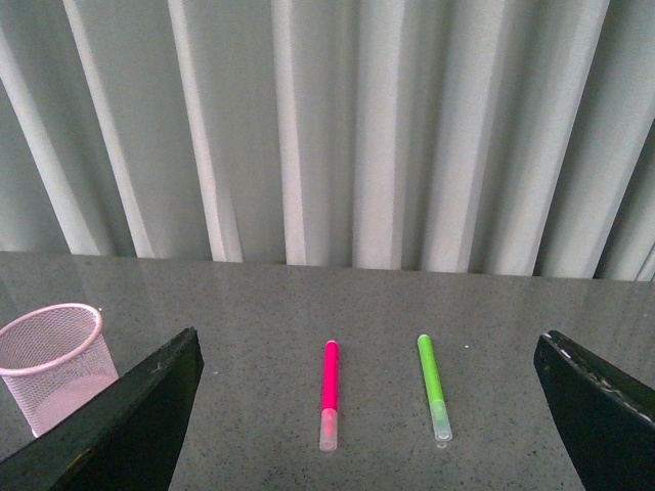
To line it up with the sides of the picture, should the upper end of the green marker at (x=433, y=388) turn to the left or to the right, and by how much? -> Turn it 12 degrees to the right
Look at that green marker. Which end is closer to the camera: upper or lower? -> The lower end
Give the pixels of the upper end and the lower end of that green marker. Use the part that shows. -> (x=422, y=334) and (x=445, y=447)
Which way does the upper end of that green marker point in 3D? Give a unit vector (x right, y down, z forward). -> (0.05, -0.51, 0.86)
